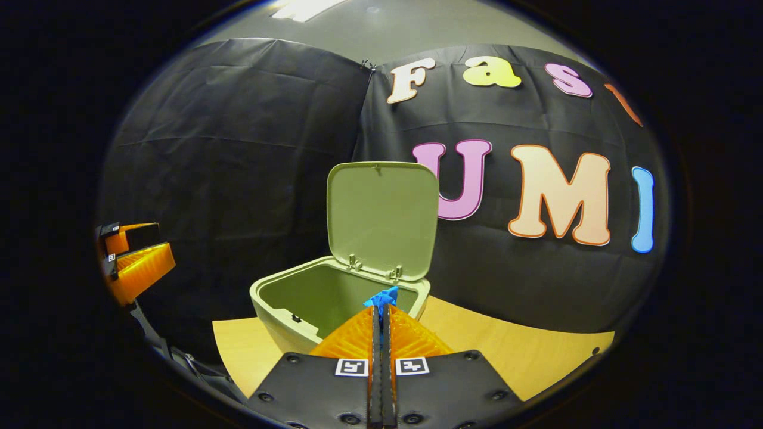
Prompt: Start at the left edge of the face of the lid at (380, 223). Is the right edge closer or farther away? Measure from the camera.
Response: closer

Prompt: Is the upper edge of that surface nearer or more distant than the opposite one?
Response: nearer

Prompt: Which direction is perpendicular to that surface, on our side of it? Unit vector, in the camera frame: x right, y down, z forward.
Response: x=-0.46, y=0.12, z=-0.88

